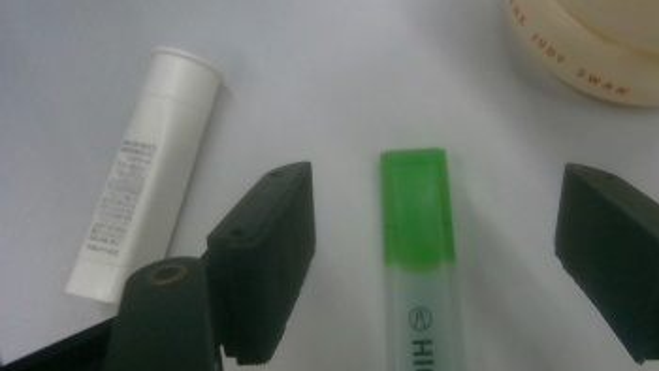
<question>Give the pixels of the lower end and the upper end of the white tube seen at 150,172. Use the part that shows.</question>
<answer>103,301 and 193,56</answer>
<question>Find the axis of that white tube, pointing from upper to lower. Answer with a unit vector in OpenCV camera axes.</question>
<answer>[-0.25, 0.96, -0.14]</answer>
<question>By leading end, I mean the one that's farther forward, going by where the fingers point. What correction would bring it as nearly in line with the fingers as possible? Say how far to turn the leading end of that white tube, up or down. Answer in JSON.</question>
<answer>{"turn": "down", "degrees": 59}</answer>
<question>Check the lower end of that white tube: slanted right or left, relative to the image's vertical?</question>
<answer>Left.</answer>
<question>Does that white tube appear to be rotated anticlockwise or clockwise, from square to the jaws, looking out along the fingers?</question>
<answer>Clockwise.</answer>
